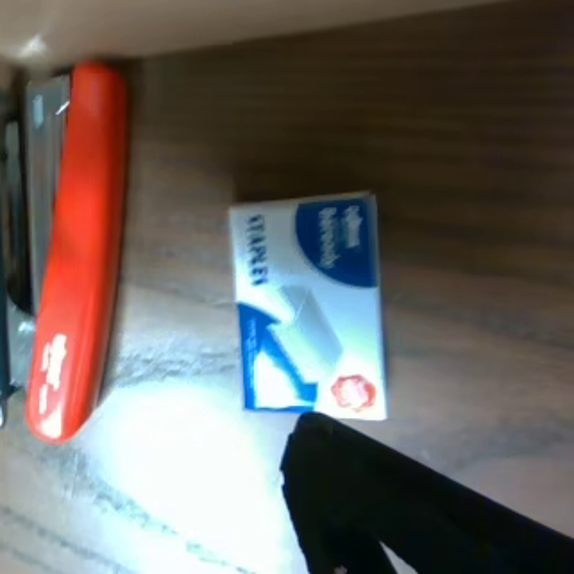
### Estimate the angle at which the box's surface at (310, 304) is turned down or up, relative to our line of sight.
down by 9 degrees

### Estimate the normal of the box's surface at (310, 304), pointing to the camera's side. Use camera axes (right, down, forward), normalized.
[-0.02, 0.14, -0.99]

